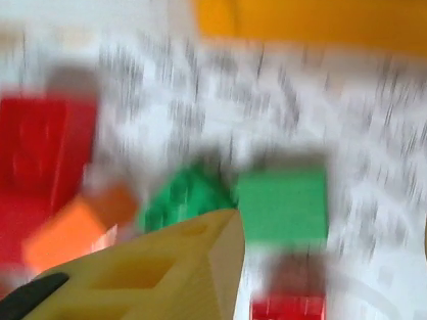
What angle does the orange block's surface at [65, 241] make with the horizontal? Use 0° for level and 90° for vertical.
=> 3°
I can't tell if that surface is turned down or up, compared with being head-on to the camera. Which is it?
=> down
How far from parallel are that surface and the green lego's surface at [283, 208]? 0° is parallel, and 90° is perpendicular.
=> 4°
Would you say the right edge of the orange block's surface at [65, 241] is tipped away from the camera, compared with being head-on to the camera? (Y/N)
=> N
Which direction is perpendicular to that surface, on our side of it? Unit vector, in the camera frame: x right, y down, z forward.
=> x=-0.26, y=0.20, z=-0.95
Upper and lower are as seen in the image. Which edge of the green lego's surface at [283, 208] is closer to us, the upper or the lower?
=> the upper edge
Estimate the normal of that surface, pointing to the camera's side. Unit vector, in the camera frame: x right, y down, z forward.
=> x=-0.26, y=0.12, z=-0.96
